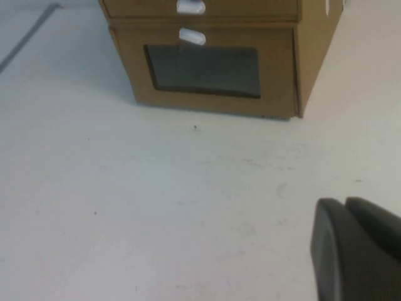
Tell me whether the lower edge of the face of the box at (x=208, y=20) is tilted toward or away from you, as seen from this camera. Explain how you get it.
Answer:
Normal (right, down, forward): x=-0.41, y=0.70, z=-0.58
Result: Away.
